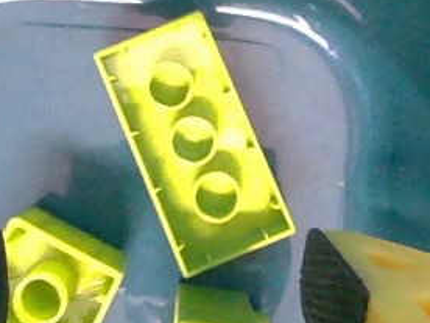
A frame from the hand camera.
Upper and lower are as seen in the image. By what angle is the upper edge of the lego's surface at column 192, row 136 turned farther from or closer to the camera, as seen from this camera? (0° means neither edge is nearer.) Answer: closer to the camera by 7°
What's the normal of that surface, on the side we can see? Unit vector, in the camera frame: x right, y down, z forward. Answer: x=0.04, y=0.16, z=-0.99
